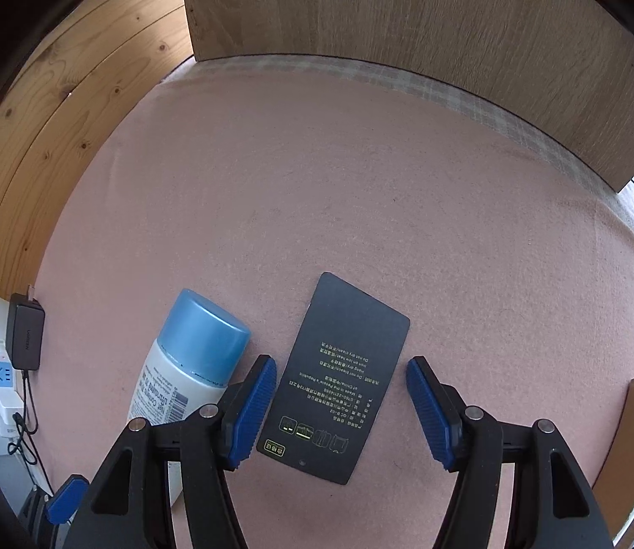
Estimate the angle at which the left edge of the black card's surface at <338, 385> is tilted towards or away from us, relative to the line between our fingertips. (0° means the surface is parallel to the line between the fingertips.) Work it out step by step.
Normal (right, down, forward): x=-0.08, y=-0.28, z=-0.96
Line between the fingertips: x=1.00, y=0.00, z=-0.08
Result: 0°
